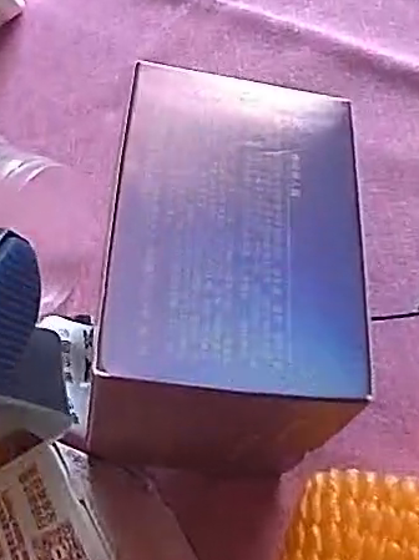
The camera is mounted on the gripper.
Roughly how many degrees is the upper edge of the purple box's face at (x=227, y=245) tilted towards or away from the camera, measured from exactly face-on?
Away by 28 degrees
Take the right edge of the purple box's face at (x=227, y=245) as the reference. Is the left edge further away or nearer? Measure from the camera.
Nearer
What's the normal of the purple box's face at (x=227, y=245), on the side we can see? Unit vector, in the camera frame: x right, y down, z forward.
(0.14, -0.42, -0.90)
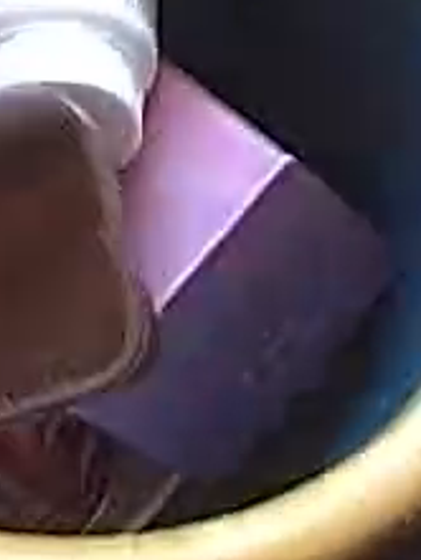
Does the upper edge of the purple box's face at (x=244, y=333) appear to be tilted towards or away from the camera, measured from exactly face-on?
Towards
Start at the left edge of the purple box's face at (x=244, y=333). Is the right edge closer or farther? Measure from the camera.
Farther
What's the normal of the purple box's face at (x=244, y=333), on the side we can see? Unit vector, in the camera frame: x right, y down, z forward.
(0.51, 0.47, -0.72)
